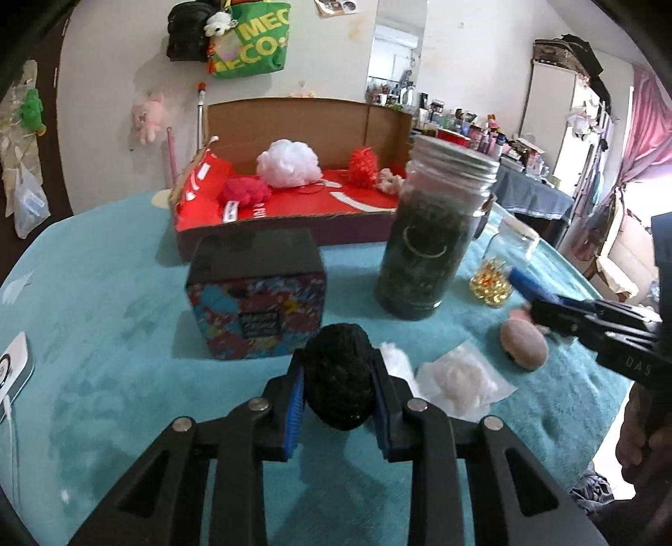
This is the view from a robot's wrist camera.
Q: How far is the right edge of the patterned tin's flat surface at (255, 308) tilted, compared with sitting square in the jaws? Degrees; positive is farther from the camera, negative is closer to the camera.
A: 14
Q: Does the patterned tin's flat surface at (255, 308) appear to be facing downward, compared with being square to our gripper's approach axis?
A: yes
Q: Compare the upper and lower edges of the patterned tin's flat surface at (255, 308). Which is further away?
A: the lower edge
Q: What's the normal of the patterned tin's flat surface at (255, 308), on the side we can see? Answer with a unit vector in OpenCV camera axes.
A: (0.24, 0.63, -0.74)
